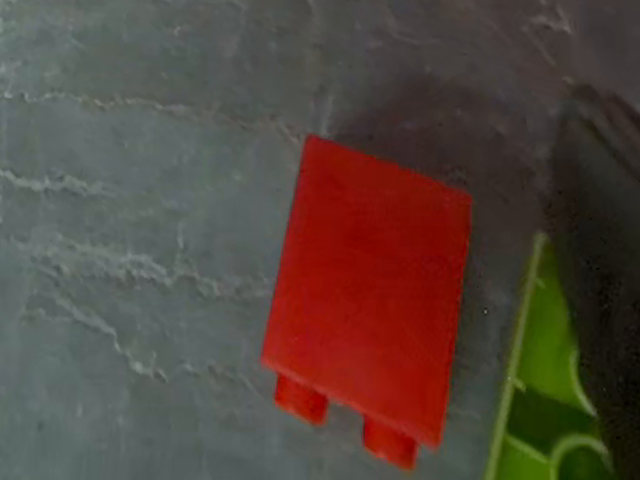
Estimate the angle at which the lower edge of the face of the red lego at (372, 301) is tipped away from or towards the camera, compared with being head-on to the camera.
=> towards by 2°
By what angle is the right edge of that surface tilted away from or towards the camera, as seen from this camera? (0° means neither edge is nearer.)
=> 0°
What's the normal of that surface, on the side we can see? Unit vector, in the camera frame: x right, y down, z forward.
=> [-0.04, -0.07, -1.00]
